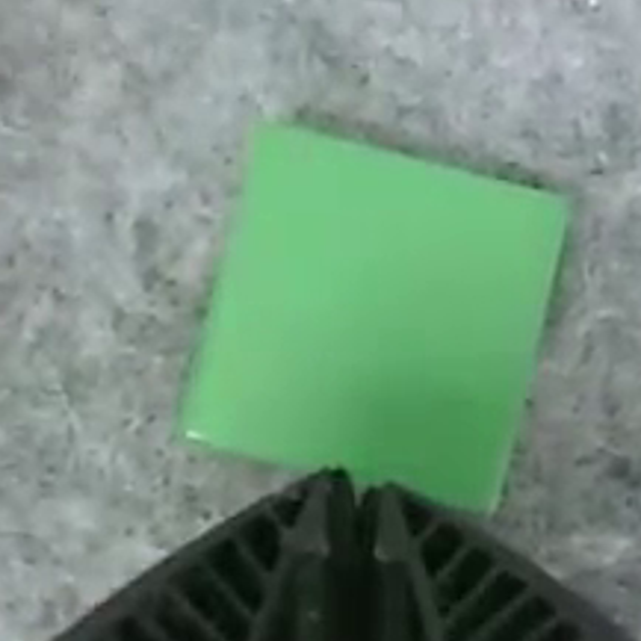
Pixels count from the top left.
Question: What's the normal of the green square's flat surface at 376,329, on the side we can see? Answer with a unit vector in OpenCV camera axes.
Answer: [0.06, -0.03, -1.00]

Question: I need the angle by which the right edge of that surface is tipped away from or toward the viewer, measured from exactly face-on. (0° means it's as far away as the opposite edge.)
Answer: 6° away

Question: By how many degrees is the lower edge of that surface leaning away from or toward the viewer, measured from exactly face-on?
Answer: 2° toward

